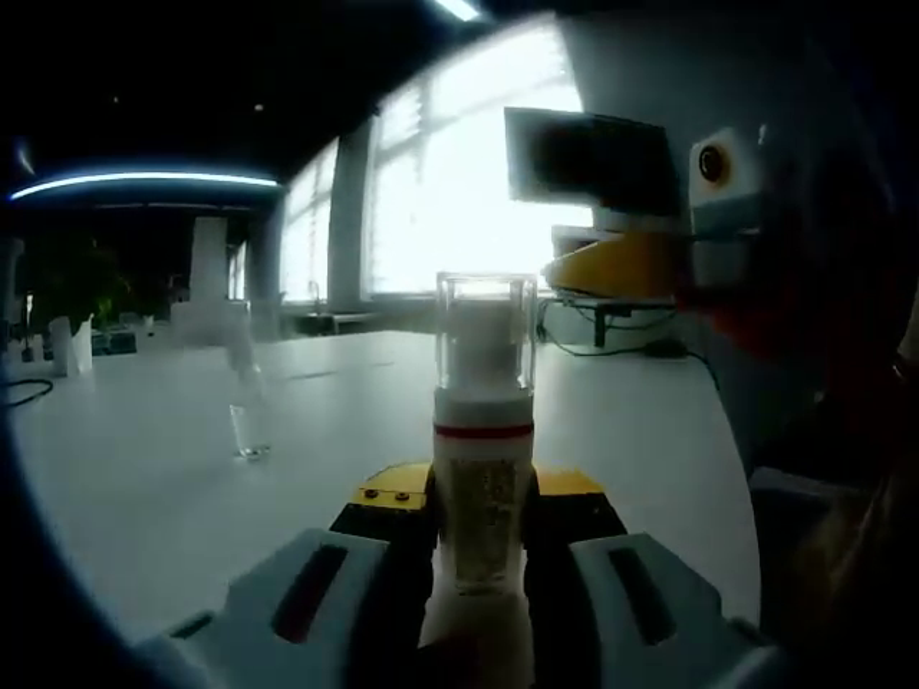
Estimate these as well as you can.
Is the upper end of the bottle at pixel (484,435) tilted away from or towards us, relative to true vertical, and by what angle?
away by 6 degrees
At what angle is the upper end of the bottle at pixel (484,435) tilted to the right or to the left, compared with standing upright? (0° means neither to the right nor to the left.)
0 degrees
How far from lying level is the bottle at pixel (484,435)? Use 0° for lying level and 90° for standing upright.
84 degrees
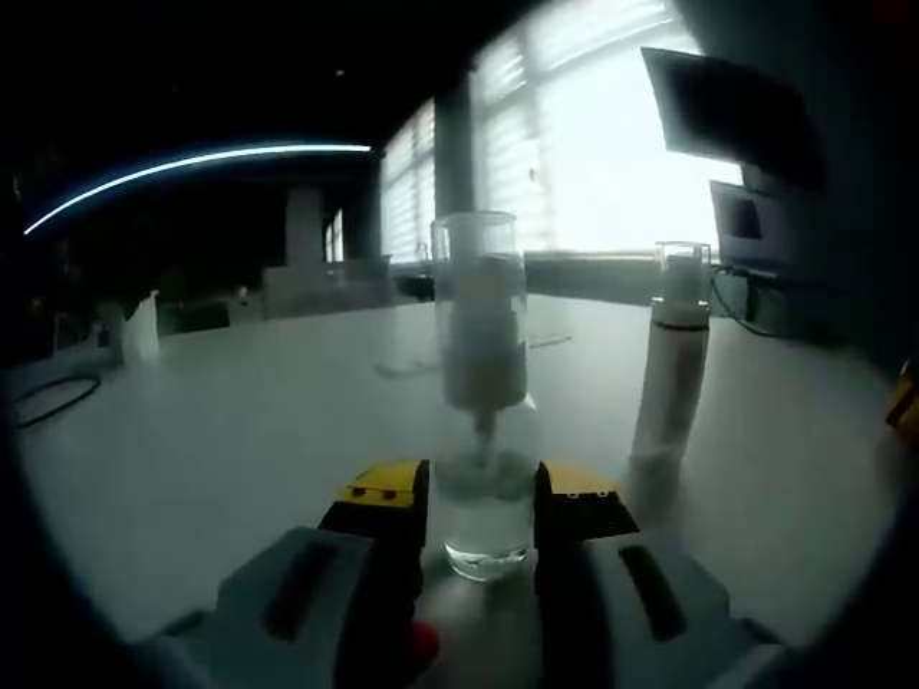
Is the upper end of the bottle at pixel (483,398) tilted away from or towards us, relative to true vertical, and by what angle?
away by 5 degrees
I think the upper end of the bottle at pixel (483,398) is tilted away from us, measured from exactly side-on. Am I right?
no
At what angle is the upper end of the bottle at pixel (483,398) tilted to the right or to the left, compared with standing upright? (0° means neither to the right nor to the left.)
0 degrees
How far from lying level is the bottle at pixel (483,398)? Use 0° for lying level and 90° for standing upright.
85 degrees
